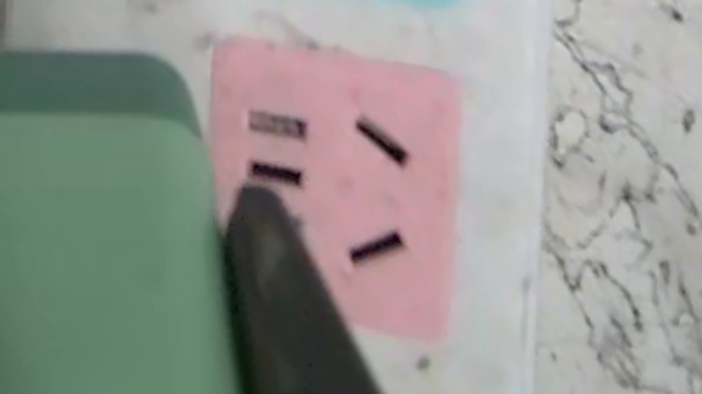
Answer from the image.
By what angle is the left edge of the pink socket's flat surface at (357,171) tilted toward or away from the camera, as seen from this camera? 1° away
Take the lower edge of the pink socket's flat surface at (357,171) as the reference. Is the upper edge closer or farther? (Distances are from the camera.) closer
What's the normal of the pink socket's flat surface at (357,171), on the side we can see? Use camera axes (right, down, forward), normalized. [-0.02, 0.35, -0.94]
